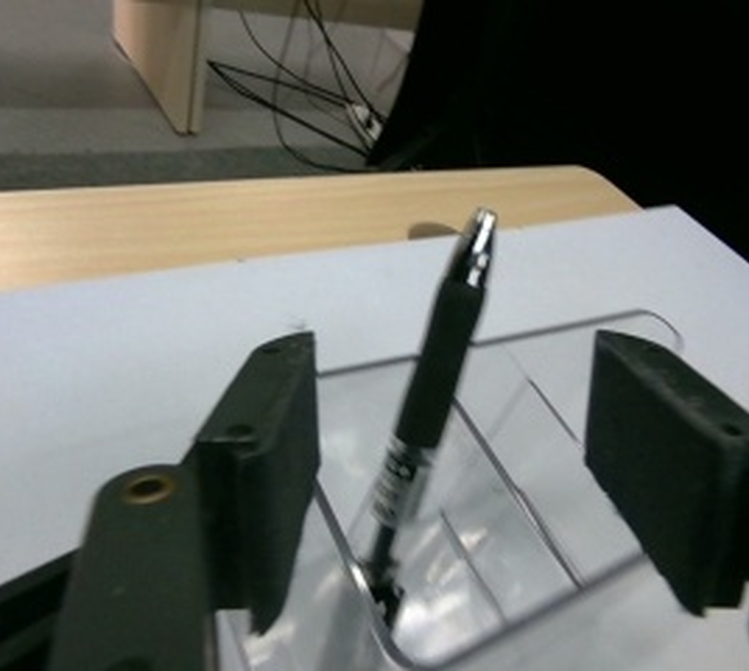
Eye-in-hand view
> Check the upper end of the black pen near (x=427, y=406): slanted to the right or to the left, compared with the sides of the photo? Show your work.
Ends: upper (x=489, y=210); lower (x=360, y=614)
Result: to the right
